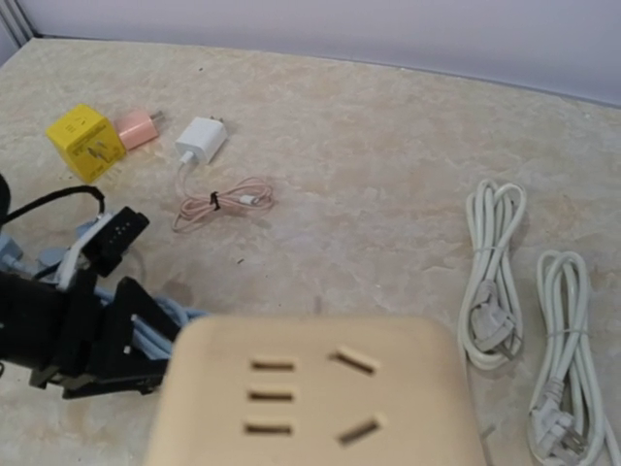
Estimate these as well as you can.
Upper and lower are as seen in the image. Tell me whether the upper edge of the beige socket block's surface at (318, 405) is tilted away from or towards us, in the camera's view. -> away
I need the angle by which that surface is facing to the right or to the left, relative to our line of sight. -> 4° right
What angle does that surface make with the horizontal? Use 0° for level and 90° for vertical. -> 24°
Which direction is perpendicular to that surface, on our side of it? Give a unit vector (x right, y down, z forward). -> [0.04, -0.84, -0.53]
